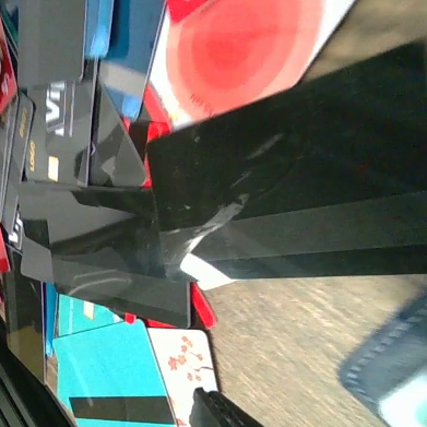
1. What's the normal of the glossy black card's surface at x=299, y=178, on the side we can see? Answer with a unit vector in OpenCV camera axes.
(-0.56, 0.08, -0.82)
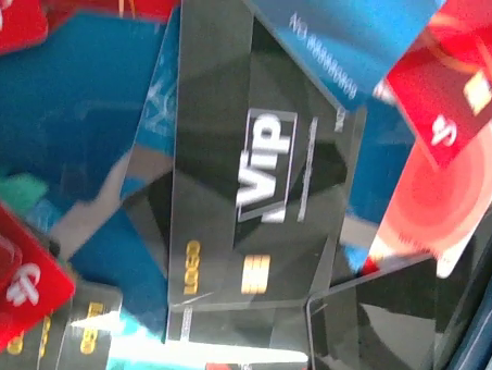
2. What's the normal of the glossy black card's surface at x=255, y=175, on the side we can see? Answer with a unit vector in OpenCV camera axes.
(0.35, 0.14, -0.93)
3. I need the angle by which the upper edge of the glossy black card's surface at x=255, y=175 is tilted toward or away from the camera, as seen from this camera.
8 deg toward the camera
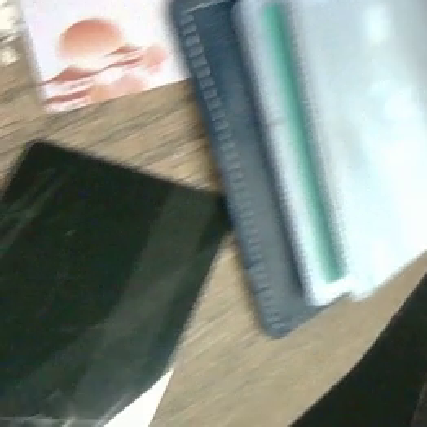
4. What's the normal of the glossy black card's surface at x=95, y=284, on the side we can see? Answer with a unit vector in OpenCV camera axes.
(0.40, 0.22, -0.89)
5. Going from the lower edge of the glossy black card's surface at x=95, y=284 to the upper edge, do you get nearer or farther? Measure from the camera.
nearer
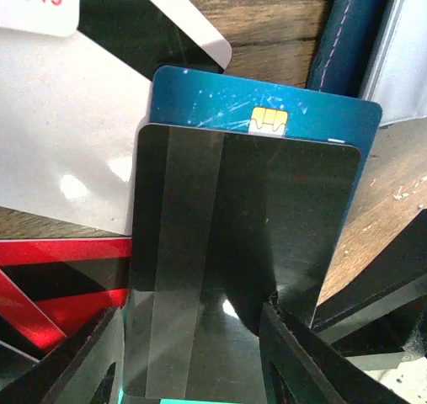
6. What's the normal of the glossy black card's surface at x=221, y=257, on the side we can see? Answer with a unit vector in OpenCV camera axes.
(0.12, 0.37, -0.92)
